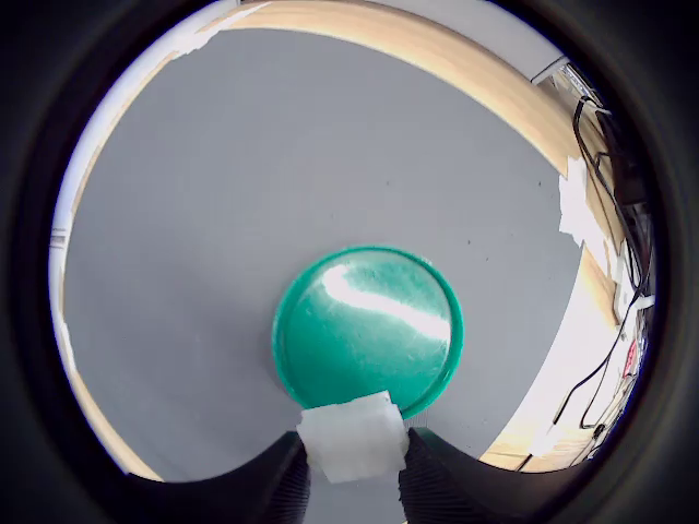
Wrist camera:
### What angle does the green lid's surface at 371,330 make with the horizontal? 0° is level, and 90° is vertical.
1 degree.

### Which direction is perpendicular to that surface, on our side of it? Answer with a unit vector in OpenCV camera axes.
(0.04, -0.07, -1.00)

